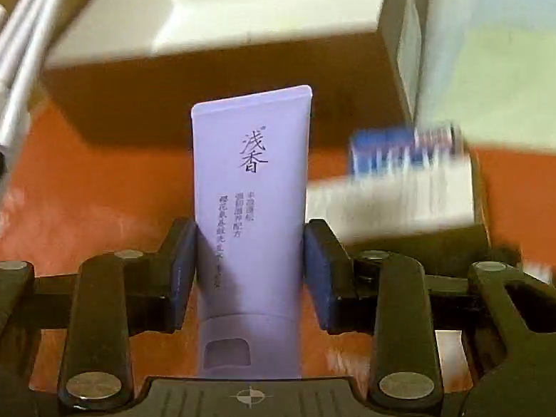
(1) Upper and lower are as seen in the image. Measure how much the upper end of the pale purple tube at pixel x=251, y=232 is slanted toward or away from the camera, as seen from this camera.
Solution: away from the camera by 4°
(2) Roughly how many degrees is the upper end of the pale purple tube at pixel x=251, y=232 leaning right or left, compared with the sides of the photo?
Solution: right by 1°
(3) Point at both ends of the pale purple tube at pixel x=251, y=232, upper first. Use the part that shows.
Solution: x=253, y=83 and x=248, y=380
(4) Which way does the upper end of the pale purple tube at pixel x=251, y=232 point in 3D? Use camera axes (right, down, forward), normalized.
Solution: (0.00, -0.99, 0.11)
